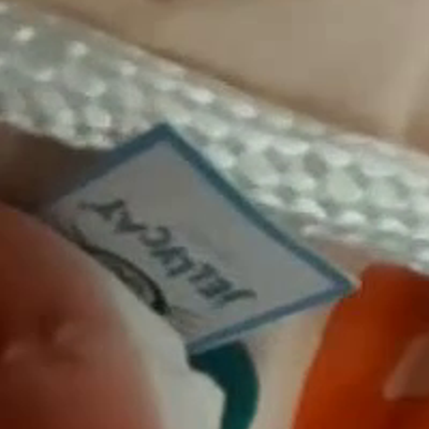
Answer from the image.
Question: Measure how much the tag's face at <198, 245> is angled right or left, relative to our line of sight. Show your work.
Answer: Normal (right, down, forward): [-0.07, 0.68, -0.73]
Result: 6° left

